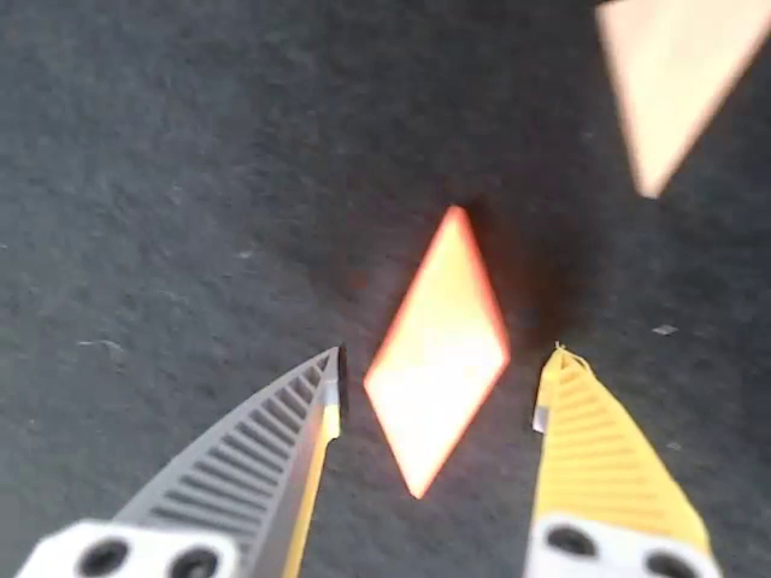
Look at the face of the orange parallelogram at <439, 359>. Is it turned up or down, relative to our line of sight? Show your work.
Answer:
Normal (right, down, forward): [-0.27, 0.36, -0.89]
Result: Down
